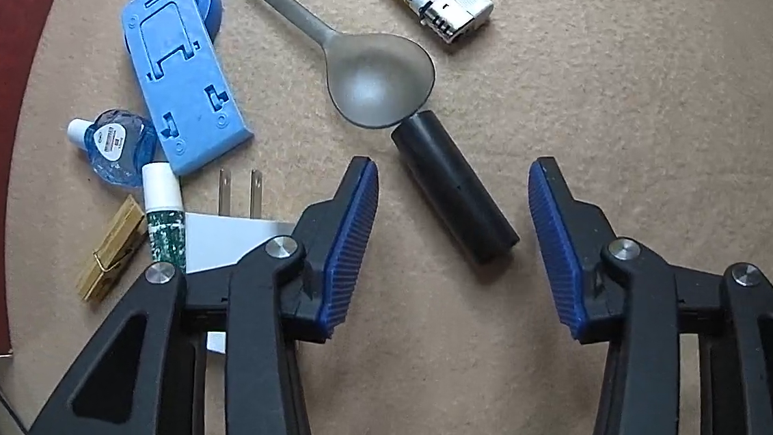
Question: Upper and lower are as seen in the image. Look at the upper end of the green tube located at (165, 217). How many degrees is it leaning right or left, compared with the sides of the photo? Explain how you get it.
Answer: Ends: upper (158, 162); lower (175, 272)
Result: 9 degrees left

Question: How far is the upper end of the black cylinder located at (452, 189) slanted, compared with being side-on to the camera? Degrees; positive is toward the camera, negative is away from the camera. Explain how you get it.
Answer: Ends: upper (406, 117); lower (499, 260)
Axis, lower to upper (right, down, forward): x=-0.51, y=-0.86, z=0.07
Result: -3

